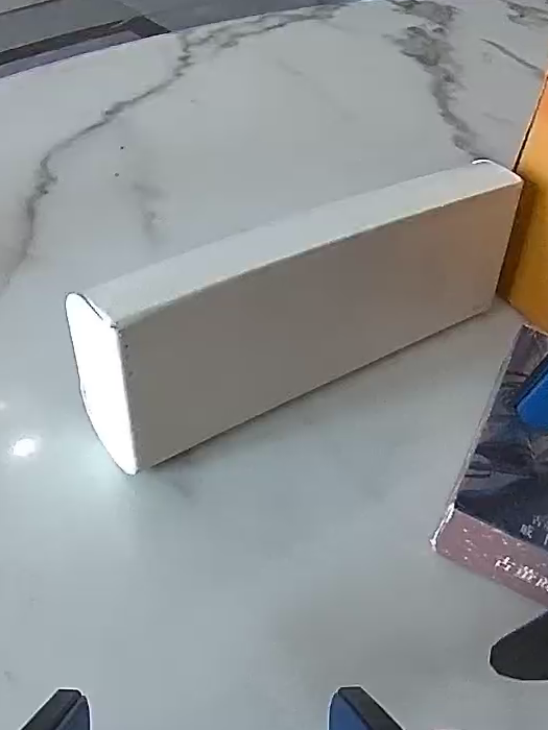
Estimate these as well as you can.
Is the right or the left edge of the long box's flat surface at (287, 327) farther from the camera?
Right
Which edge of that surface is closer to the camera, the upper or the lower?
Upper
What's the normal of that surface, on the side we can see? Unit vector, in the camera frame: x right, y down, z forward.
(0.58, 0.55, -0.59)
